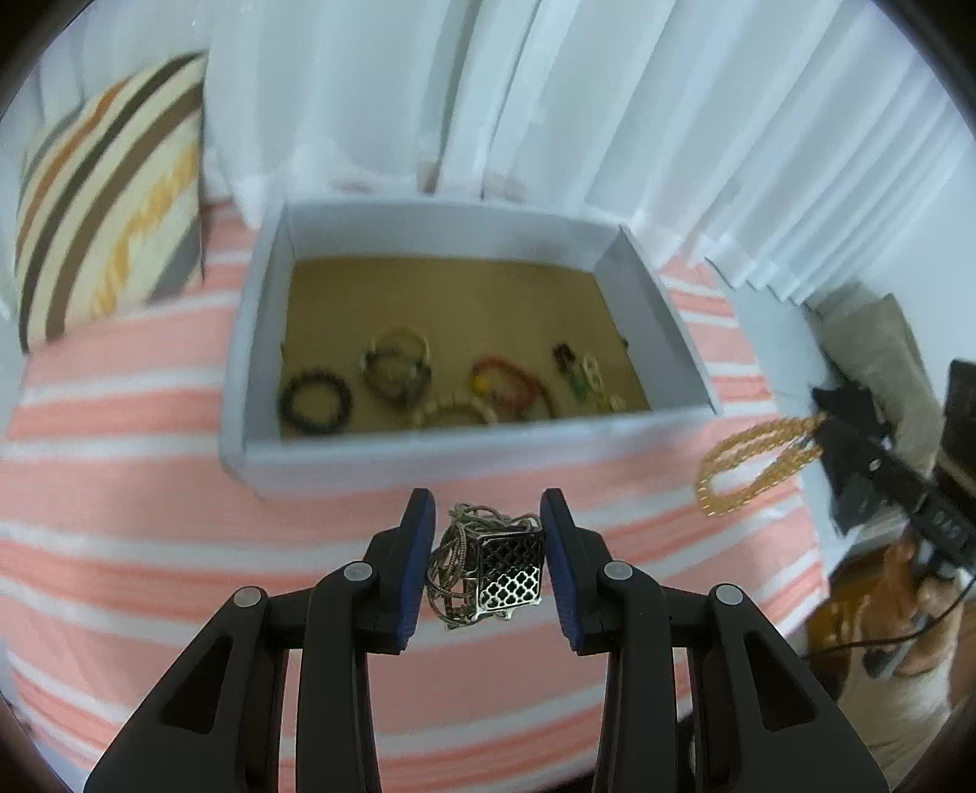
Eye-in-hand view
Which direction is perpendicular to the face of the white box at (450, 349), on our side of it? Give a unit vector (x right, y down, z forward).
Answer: [0.27, -0.46, -0.85]
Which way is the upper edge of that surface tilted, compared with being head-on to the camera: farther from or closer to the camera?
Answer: farther from the camera
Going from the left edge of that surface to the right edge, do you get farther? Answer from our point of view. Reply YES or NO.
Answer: YES
